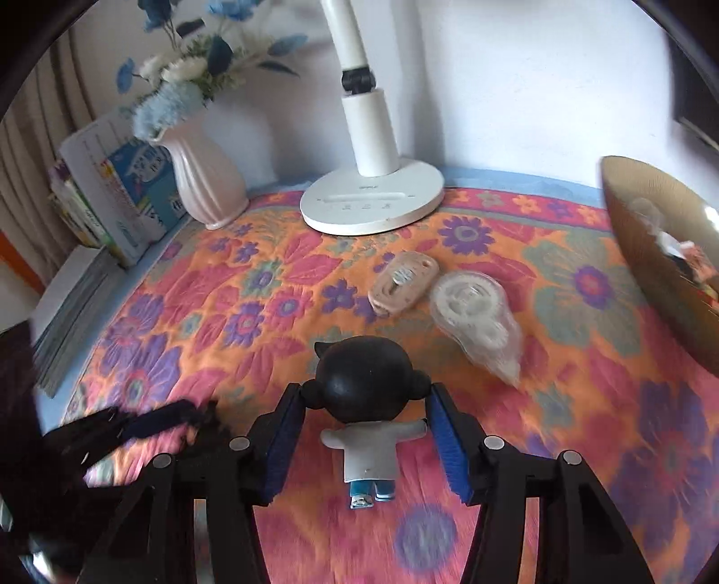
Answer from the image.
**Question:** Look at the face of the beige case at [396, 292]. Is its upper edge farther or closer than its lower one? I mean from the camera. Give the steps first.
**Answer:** Normal (right, down, forward): (-0.20, -0.63, -0.75)
Result: farther

